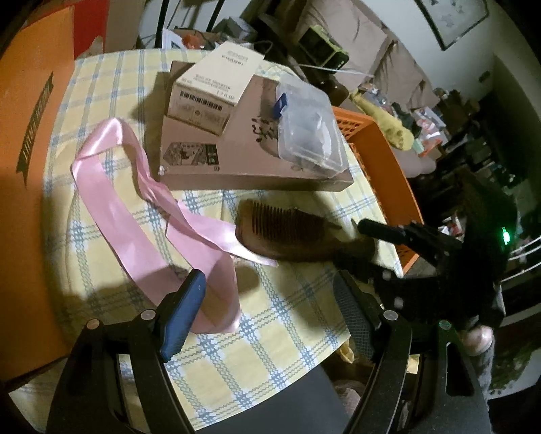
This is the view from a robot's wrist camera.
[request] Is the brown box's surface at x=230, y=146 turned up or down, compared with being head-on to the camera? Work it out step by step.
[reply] Normal (right, down, forward): (0.47, -0.35, -0.81)
Result: up
